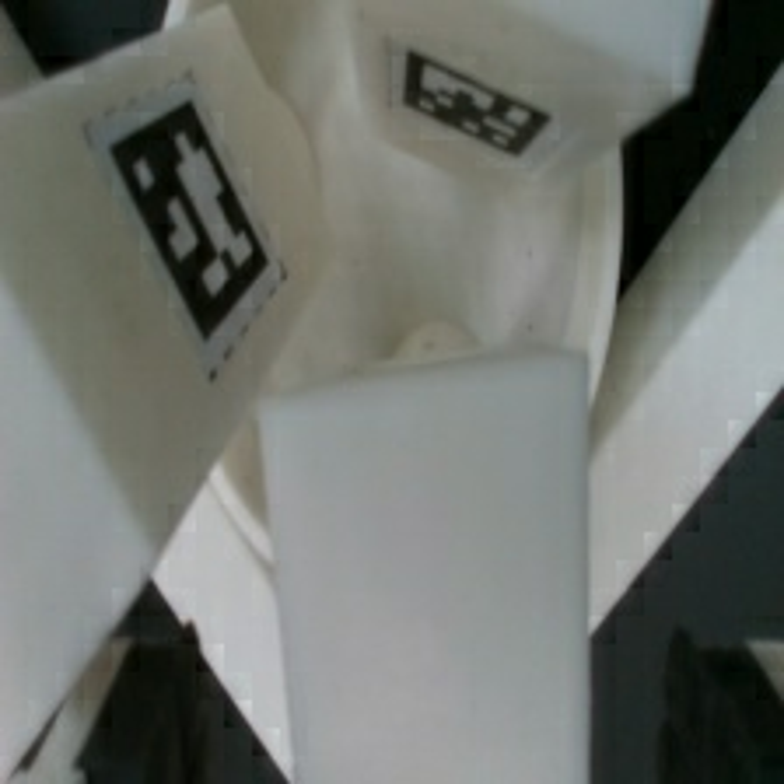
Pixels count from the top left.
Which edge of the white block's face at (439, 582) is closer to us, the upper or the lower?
the upper edge
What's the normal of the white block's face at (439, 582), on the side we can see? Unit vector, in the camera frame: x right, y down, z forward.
(-0.04, 0.30, -0.95)
